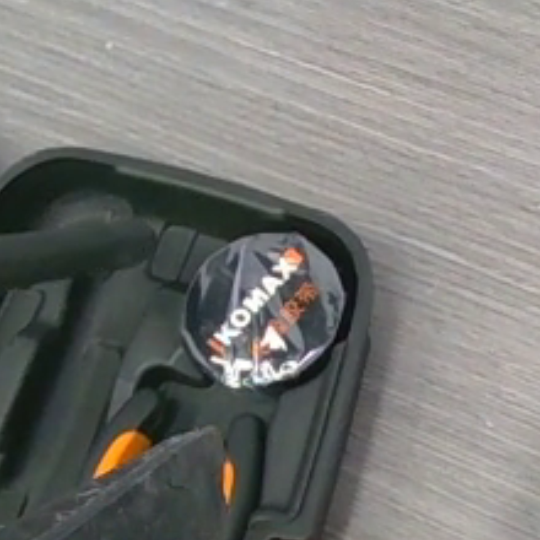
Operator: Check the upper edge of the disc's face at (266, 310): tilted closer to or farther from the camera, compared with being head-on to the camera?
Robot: farther
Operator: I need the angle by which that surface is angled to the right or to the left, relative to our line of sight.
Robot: left by 18 degrees
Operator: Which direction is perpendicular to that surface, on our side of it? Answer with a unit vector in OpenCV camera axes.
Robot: x=-0.28, y=-0.41, z=-0.87
